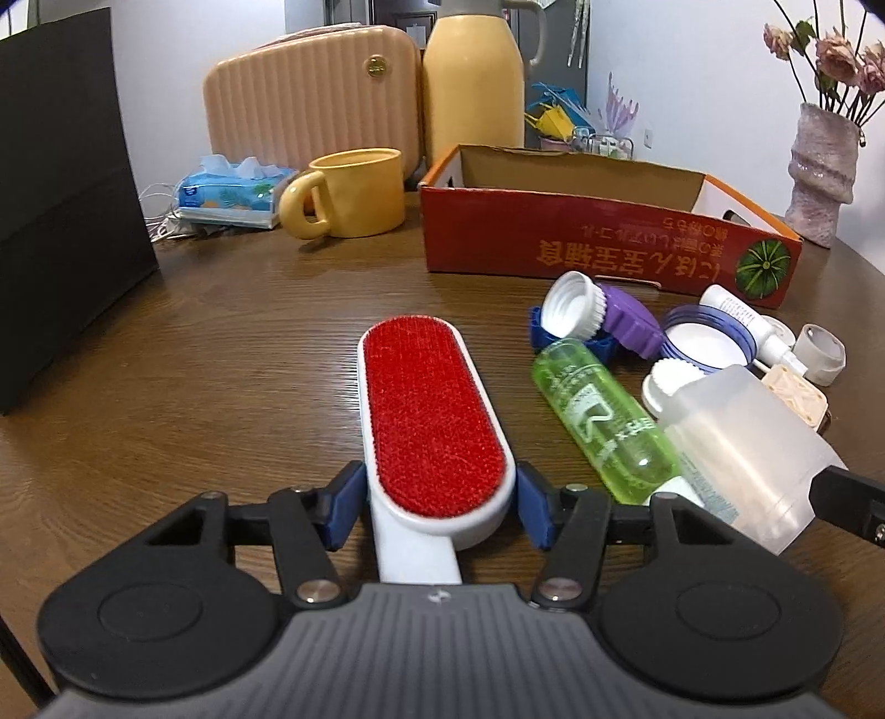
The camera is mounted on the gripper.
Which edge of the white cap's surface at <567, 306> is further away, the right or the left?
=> The left edge
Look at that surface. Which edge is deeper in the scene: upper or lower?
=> The upper edge
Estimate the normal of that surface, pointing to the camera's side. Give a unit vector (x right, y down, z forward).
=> x=-0.79, y=-0.33, z=-0.51
